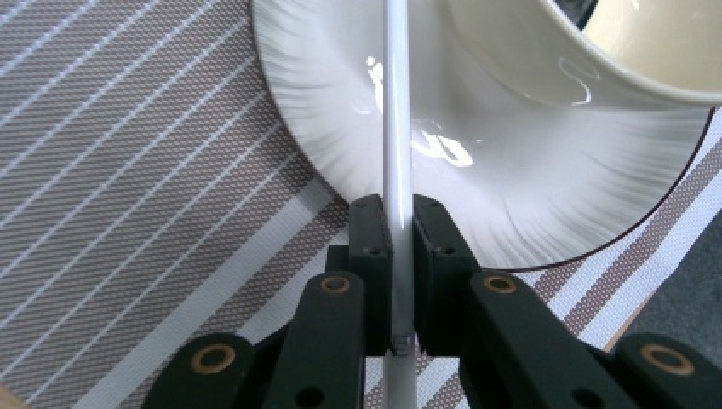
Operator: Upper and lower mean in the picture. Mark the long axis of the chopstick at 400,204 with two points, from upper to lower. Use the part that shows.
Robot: 394,0 and 406,408
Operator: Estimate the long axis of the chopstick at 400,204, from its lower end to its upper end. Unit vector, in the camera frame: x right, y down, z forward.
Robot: x=-0.01, y=-0.99, z=0.15
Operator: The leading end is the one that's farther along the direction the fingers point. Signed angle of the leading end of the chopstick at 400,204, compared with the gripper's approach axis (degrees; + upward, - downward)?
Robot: 63
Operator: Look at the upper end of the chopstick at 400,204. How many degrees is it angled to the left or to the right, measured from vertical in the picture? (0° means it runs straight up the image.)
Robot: 2 degrees left
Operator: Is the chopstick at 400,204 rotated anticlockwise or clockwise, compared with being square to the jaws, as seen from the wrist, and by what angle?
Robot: 1 degree anticlockwise
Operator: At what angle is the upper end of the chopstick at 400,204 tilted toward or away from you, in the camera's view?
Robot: 11 degrees away
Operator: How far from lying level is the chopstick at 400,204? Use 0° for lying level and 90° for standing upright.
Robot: 9 degrees
